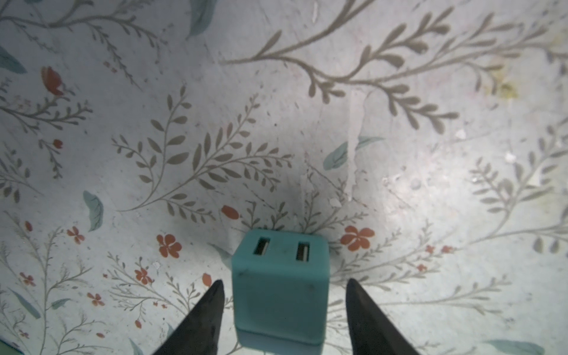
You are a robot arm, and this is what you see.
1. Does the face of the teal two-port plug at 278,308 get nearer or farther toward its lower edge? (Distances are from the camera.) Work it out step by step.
Normal (right, down, forward): x=-0.19, y=0.22, z=-0.96
Result: Farther.
